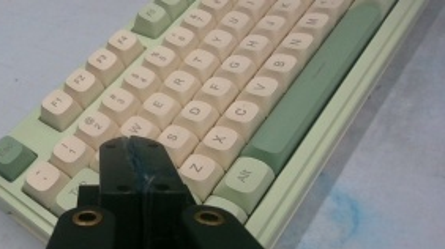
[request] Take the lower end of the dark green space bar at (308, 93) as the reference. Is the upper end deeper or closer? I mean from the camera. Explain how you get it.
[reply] Ends: upper (373, 3); lower (258, 164)
Axis, lower to upper (right, down, forward): [0.49, -0.64, 0.59]
Result: deeper
